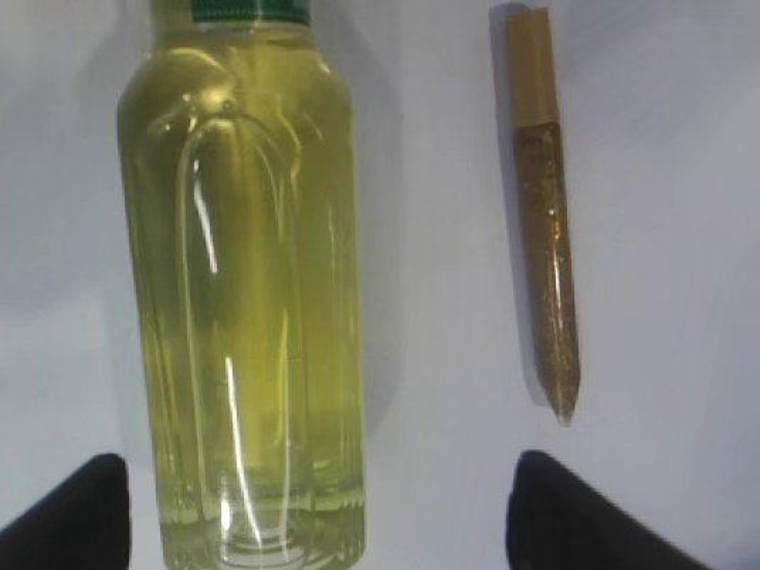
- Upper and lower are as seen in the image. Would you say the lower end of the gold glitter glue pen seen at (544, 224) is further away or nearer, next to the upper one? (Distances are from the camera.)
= further away
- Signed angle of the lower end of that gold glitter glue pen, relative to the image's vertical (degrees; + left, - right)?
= -6
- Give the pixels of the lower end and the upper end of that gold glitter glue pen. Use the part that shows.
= (565, 424) and (524, 12)
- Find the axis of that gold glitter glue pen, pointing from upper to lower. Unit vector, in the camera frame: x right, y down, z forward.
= x=0.16, y=0.95, z=0.25
